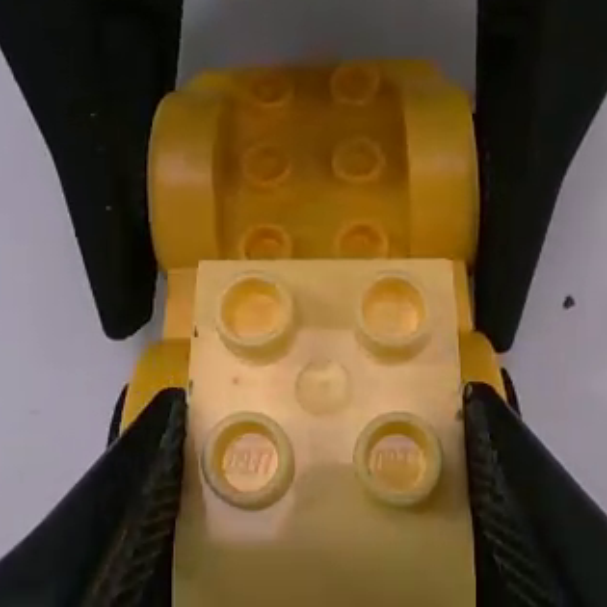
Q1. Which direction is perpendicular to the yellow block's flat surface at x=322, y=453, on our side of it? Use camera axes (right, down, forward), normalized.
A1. (-0.05, -0.29, -0.95)

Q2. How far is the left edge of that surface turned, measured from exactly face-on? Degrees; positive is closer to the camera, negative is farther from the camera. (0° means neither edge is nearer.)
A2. -1

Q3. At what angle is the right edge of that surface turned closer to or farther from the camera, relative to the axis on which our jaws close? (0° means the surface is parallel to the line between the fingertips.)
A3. 0°

